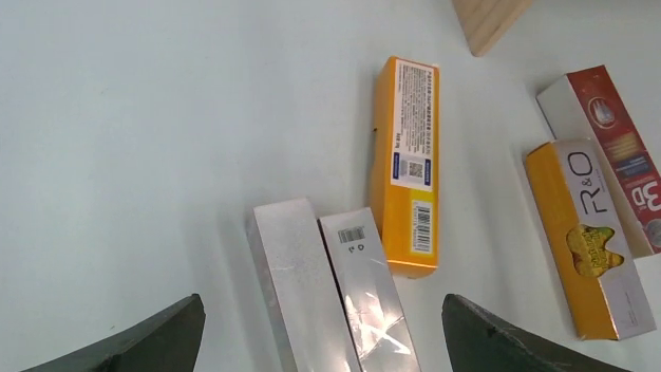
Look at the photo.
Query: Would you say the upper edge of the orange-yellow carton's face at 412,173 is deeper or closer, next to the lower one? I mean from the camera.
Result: Deeper
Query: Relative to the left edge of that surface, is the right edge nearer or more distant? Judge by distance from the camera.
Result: More distant
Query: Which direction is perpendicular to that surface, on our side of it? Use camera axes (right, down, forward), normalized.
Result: x=0.24, y=-0.39, z=-0.89
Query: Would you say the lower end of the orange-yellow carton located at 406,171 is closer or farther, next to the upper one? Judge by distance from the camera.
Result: Closer
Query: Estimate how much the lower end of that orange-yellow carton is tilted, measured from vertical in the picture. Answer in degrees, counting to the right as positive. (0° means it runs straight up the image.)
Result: 2
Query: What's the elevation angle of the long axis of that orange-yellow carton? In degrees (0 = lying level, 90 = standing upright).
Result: 1 deg
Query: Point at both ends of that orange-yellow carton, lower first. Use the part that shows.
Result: 410,277 and 402,56
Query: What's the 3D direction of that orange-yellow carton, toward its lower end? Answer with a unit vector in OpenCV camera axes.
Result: x=-0.02, y=0.91, z=-0.42
